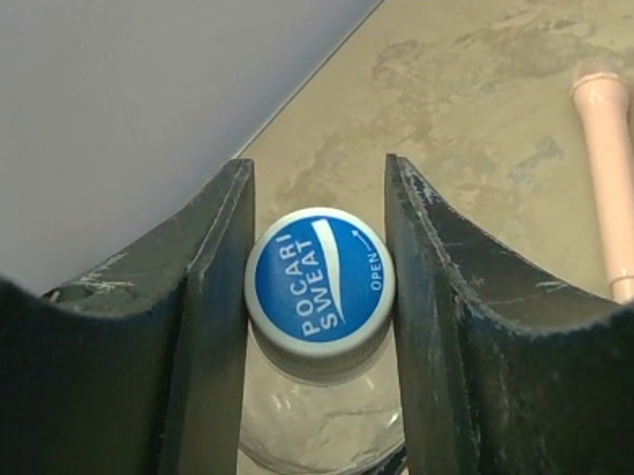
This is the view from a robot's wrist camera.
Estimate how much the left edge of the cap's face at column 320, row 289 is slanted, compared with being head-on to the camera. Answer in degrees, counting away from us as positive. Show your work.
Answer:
Normal (right, down, forward): [0.01, -0.32, -0.95]
Result: -1
